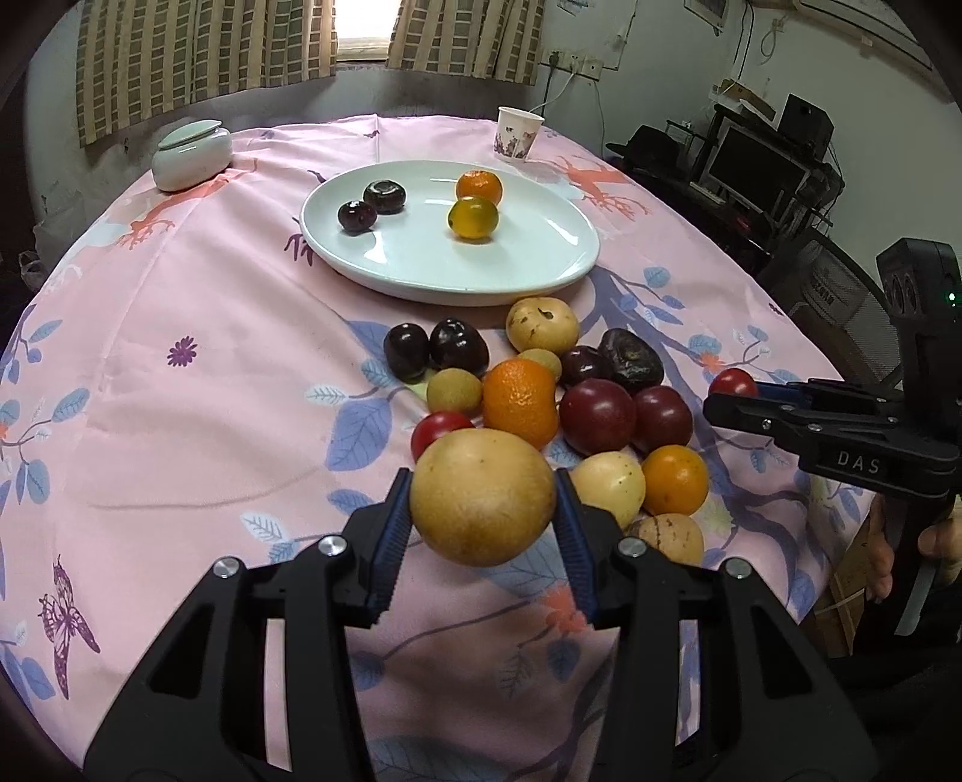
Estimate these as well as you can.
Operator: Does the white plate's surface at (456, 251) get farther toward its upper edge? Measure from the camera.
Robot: Yes
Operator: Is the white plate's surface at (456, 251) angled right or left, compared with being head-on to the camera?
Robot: Right
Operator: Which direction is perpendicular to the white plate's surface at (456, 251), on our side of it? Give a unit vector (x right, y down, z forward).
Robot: x=0.17, y=-0.59, z=-0.79
